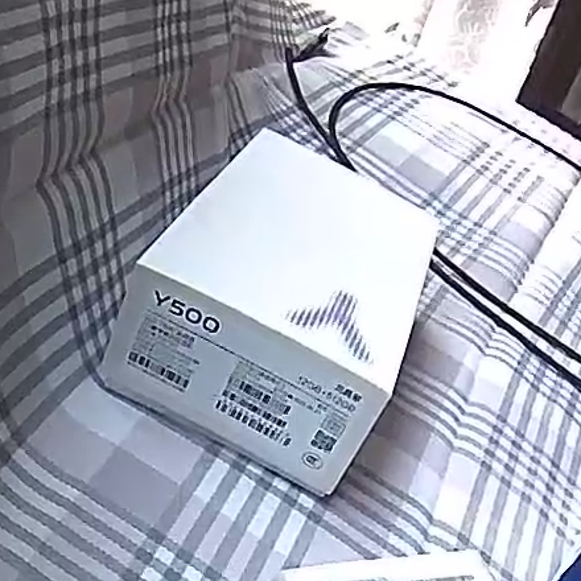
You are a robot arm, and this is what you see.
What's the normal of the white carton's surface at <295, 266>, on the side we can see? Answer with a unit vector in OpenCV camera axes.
(0.39, -0.79, -0.47)
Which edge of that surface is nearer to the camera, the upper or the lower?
the lower edge
